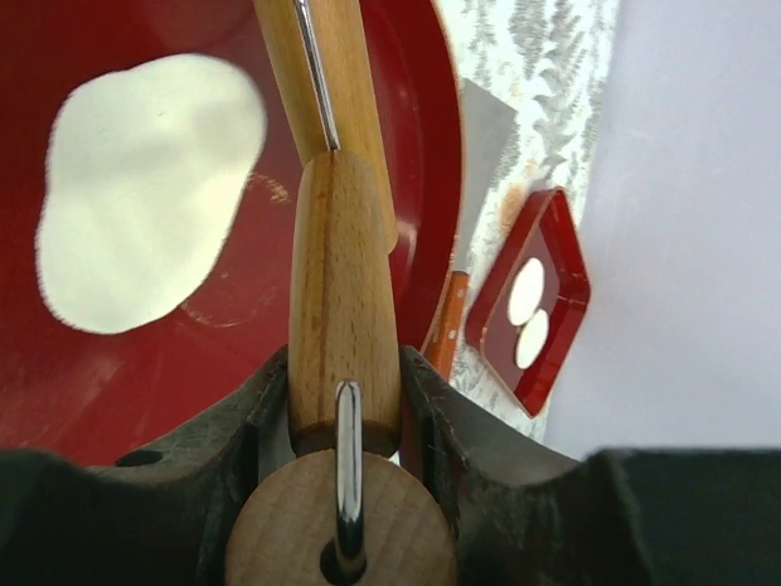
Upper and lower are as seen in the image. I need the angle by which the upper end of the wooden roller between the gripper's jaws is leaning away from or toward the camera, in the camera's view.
away by 44°
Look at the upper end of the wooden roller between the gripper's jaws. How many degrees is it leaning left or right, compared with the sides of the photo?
left by 2°
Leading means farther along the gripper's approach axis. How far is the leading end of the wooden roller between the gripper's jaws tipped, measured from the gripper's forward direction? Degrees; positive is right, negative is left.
-3
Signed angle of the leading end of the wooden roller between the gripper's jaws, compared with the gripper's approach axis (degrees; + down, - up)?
1
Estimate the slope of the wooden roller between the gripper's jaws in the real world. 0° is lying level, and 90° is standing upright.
39°
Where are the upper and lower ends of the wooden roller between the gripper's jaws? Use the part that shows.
(334, 152) and (347, 457)
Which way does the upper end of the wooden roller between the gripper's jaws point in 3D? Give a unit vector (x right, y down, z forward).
(-0.09, -0.75, 0.65)
